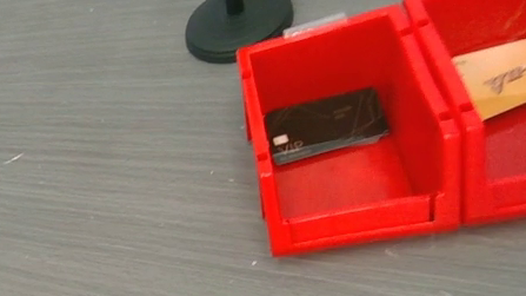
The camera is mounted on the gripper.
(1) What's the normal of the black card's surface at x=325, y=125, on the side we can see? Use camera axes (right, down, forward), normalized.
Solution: [-0.09, -0.63, -0.78]
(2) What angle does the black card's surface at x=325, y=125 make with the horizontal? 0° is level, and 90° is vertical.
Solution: 1°.
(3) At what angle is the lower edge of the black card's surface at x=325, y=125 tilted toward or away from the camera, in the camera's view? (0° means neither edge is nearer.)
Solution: Toward by 40°.
